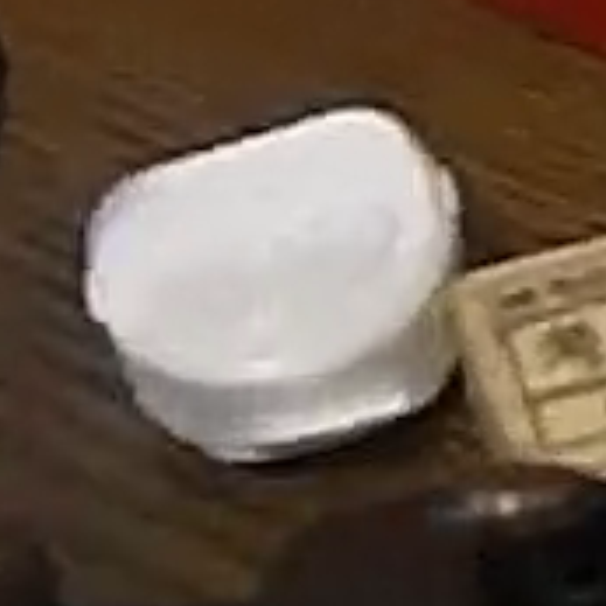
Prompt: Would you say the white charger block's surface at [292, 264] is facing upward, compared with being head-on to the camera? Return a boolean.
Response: True

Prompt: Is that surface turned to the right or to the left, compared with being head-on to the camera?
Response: Left.

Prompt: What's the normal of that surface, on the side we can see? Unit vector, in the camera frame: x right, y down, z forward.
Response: (-0.24, -0.66, -0.71)

